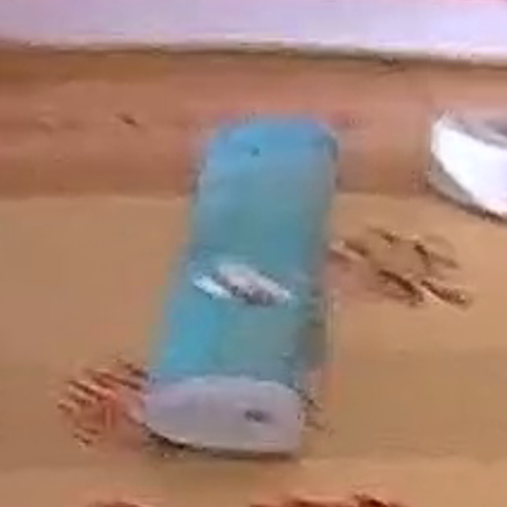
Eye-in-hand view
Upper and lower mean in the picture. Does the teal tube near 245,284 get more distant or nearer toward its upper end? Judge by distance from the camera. more distant
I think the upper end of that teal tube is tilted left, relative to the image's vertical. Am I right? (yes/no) no
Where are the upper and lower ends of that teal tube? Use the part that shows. 272,114 and 220,455
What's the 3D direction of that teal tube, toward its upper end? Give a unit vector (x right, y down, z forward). (0.08, -0.54, 0.84)
